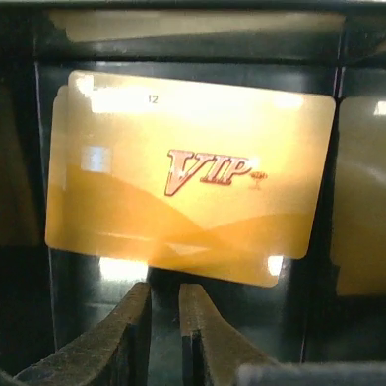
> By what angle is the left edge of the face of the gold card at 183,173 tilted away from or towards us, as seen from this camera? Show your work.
Normal (right, down, forward): (-0.09, 0.19, -0.98)
Result: Away by 6°
